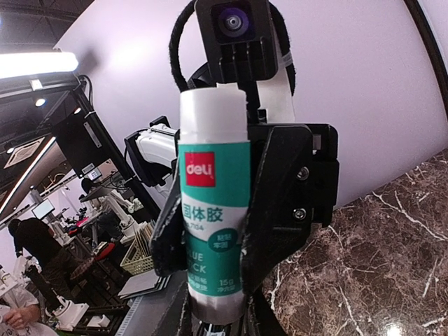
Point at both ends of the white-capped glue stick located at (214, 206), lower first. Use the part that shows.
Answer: (215, 325) and (214, 87)
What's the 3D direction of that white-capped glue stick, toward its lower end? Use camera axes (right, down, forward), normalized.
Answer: [0.00, 1.00, 0.09]
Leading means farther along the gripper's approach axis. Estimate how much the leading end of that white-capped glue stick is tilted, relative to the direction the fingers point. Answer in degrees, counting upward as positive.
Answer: 70
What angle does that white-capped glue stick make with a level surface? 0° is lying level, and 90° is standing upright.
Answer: 57 degrees
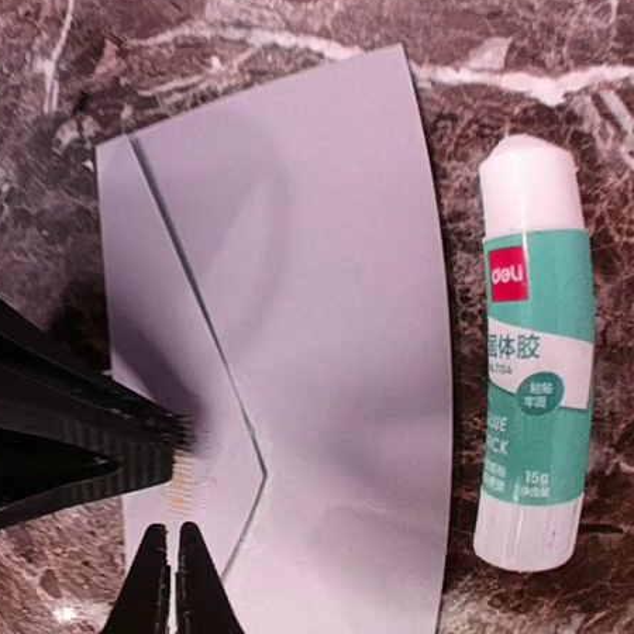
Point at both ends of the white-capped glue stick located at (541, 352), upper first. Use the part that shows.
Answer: (519, 134) and (518, 570)
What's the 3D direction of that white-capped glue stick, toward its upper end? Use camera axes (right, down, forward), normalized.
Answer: [-0.03, -1.00, 0.01]
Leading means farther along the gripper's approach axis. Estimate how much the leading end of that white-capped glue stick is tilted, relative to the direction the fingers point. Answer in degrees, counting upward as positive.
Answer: 61
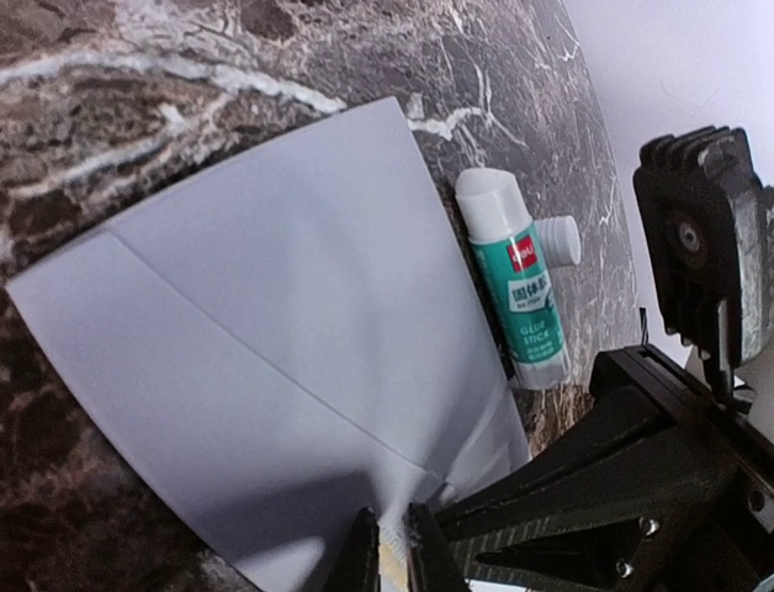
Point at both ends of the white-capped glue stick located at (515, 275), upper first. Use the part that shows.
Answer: (478, 165) and (546, 388)
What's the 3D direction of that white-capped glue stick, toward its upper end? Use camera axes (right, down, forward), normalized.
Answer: [-0.39, -0.85, -0.36]
